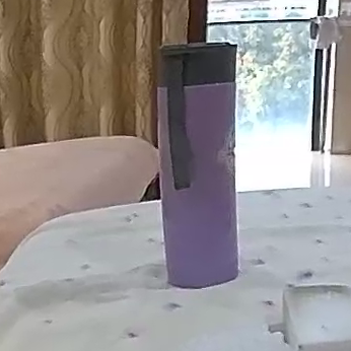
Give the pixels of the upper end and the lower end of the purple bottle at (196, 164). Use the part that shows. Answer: (194, 43) and (205, 286)
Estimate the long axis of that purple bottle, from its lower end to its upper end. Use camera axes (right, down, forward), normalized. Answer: x=-0.09, y=-0.97, z=-0.23
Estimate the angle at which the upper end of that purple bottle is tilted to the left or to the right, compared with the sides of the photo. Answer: 3 degrees to the left
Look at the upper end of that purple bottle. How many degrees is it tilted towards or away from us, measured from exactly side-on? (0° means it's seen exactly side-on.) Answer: 13 degrees towards us
